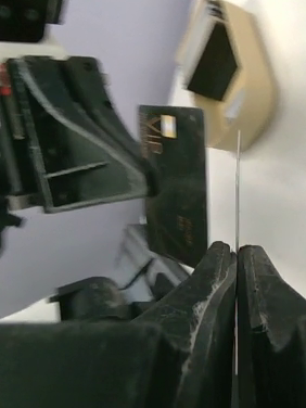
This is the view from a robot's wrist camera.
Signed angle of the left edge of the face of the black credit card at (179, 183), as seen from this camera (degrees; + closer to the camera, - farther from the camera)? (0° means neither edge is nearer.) -51
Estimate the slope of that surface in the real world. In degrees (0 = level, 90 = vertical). 23 degrees
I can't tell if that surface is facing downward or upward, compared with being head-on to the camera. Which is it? downward
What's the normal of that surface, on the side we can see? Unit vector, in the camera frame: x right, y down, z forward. [-0.80, 0.19, -0.57]
